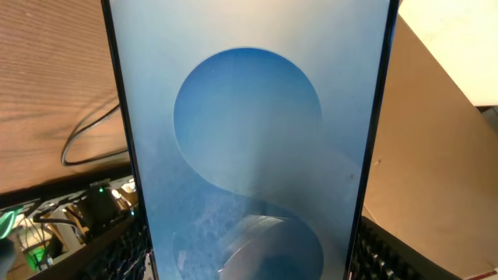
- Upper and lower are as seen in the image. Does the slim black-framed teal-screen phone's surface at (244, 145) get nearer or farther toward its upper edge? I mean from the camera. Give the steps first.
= Normal (right, down, forward): x=0.01, y=0.28, z=-0.96
Result: Nearer.
